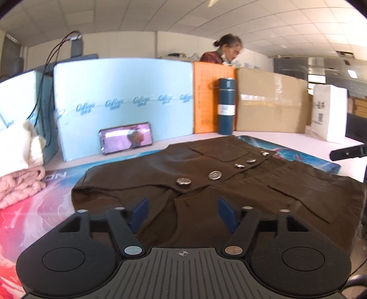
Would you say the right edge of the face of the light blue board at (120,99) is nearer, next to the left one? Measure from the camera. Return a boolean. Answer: False
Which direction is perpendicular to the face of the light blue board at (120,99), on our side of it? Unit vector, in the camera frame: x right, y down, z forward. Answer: (0.60, 0.22, -0.77)
